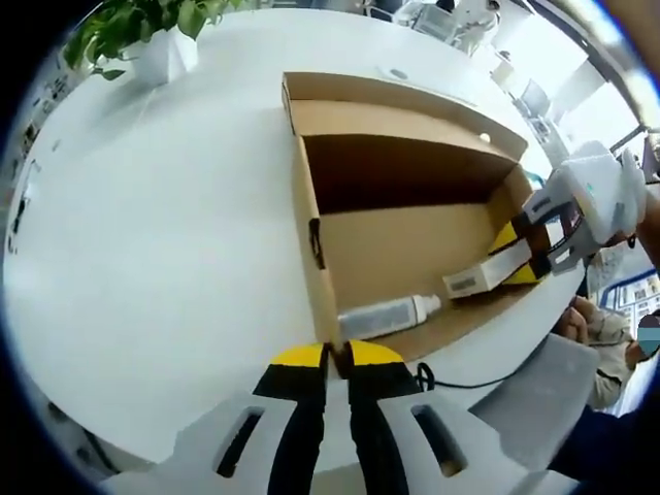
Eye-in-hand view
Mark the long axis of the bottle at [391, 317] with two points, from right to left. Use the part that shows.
[440, 302] and [340, 328]
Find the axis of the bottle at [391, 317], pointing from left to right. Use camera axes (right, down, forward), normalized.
[0.97, -0.09, 0.24]
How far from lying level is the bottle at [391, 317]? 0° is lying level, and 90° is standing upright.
2°.
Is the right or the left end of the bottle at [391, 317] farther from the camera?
The right end.
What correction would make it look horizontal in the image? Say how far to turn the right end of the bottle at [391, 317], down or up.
Turn it 15° down.
